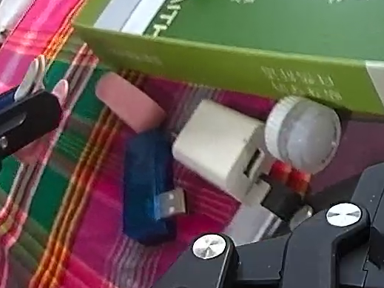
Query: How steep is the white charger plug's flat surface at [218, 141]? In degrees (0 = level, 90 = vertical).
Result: 3 degrees.
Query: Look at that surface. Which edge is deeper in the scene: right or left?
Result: Left.
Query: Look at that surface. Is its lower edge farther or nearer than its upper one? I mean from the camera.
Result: Nearer.
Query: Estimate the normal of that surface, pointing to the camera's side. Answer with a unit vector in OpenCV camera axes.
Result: [-0.60, -0.49, -0.63]
